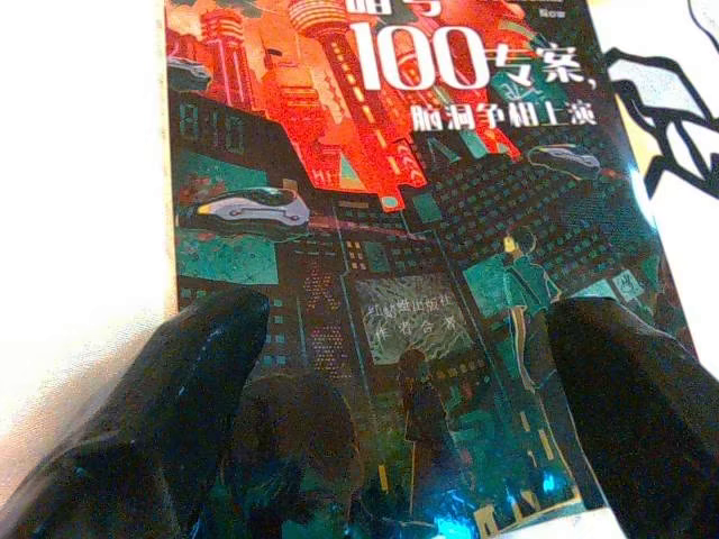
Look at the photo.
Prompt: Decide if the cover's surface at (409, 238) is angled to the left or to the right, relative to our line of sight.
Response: to the right

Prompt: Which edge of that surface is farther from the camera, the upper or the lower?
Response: the upper edge

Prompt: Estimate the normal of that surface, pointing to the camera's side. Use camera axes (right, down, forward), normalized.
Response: [0.20, -0.30, -0.93]

